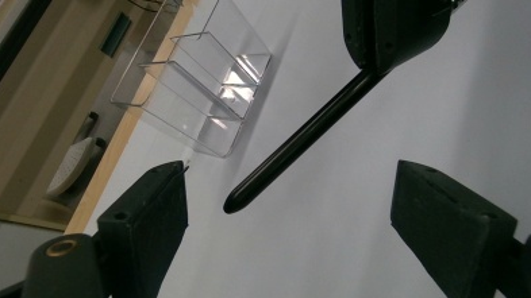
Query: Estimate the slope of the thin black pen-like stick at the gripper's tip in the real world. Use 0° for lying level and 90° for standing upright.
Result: 9 degrees
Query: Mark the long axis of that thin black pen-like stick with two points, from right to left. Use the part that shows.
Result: [377, 70] and [225, 211]
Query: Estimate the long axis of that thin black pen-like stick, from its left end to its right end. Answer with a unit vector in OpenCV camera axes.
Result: (0.74, -0.67, 0.07)
